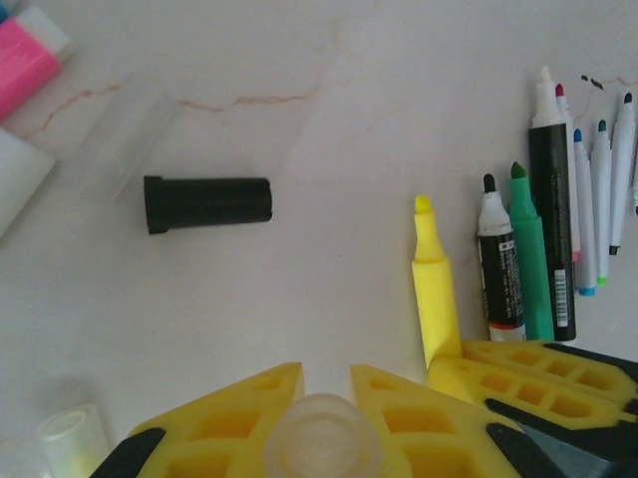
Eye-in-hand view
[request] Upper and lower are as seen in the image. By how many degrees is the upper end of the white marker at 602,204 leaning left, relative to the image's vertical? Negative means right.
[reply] 1
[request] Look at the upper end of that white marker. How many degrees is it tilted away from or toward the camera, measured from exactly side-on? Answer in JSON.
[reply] {"direction": "toward", "degrees": 2}
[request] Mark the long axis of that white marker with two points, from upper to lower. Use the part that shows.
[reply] 600,120 and 603,286
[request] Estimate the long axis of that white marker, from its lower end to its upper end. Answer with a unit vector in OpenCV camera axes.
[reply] [-0.07, -0.99, -0.08]
